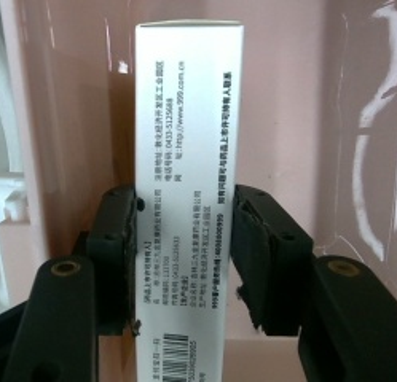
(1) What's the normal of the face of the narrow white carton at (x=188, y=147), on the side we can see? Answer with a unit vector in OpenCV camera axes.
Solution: (0.05, 0.23, -0.97)
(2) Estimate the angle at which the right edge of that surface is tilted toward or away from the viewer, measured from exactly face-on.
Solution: away by 2 degrees
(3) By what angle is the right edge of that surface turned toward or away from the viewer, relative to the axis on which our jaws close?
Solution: toward by 5 degrees
